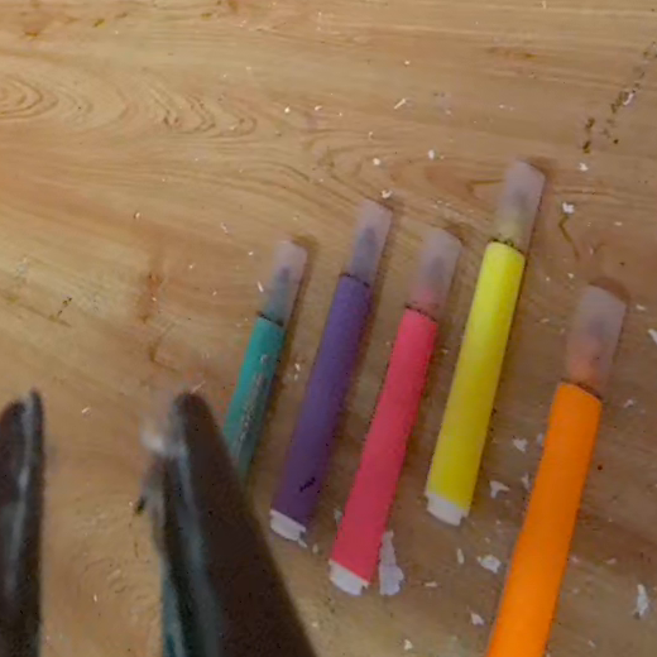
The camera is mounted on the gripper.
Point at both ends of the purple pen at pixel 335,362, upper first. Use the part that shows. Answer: 379,204 and 286,537
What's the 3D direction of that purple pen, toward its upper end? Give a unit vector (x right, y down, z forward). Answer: [0.33, -0.91, 0.23]
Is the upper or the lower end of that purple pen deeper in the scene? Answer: upper
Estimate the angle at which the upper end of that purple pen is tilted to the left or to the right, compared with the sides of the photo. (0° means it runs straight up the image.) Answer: right by 16 deg
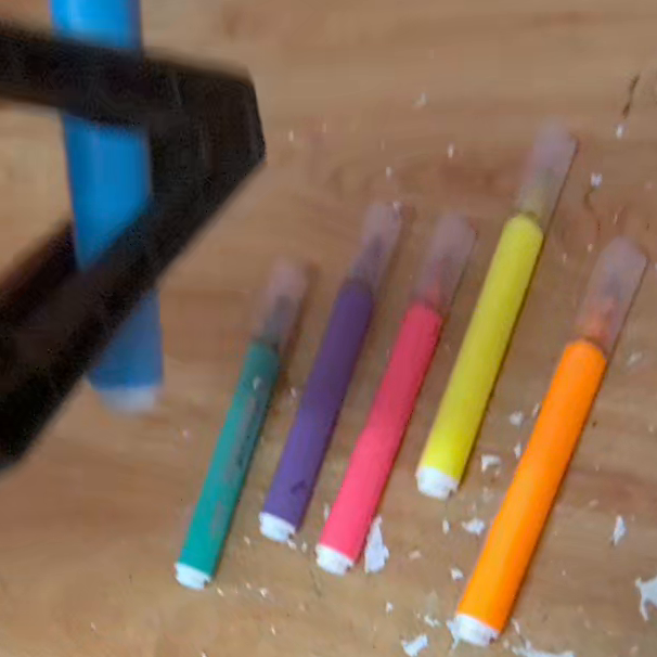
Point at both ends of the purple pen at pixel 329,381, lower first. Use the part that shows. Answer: 275,540 and 389,203
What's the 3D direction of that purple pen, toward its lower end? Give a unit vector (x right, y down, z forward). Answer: [-0.32, 0.84, -0.44]
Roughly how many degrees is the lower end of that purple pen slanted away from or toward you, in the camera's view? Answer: toward by 24 deg
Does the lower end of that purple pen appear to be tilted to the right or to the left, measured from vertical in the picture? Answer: left
